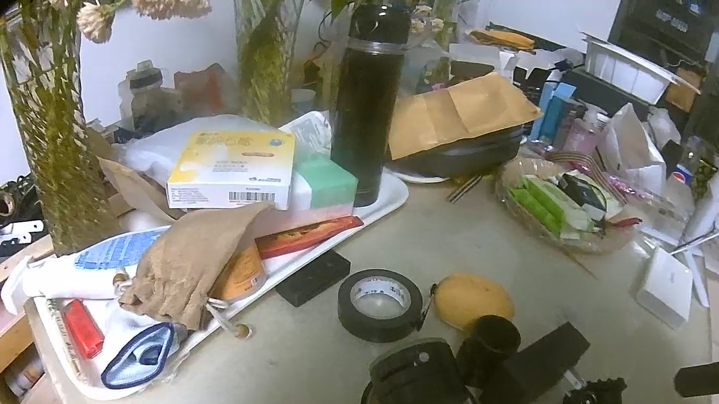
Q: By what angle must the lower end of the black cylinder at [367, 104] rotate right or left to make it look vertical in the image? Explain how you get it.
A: Ends: lower [356, 206]; upper [382, 5]
Result: turn it 7 degrees right
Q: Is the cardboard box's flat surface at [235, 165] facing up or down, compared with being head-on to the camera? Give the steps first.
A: Normal (right, down, forward): x=0.21, y=-0.78, z=-0.59
Result: up
